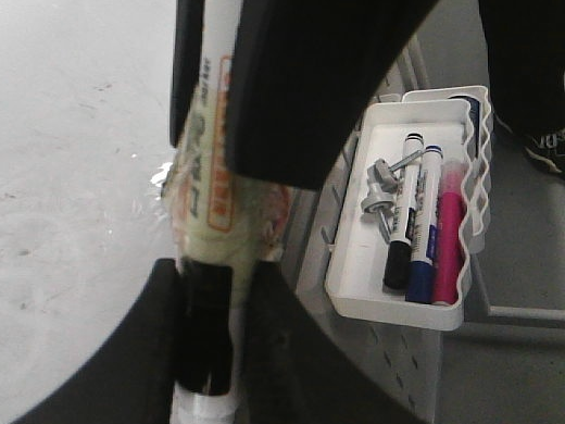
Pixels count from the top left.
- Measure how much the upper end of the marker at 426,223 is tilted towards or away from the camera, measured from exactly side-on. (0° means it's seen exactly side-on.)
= Away by 41°.
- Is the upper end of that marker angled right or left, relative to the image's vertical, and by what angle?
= Right by 5°.
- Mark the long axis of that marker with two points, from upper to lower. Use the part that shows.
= 432,145 and 419,303
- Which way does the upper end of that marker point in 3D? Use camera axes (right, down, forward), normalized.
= (0.25, -0.75, 0.61)
